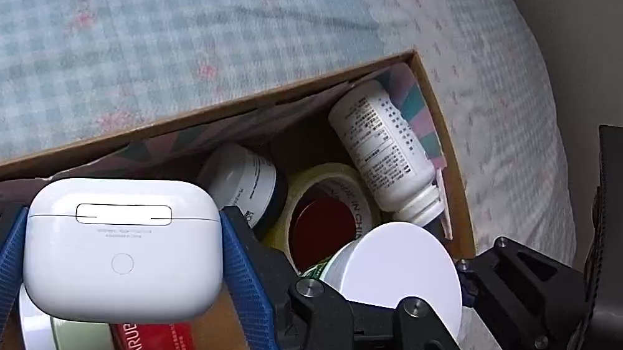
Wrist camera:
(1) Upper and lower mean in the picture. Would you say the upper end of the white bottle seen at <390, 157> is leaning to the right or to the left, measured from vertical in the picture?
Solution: Left
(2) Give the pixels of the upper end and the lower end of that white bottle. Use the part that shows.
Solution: <347, 93> and <427, 224>
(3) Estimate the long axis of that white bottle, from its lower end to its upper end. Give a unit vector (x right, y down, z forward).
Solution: (-0.53, -0.84, 0.10)
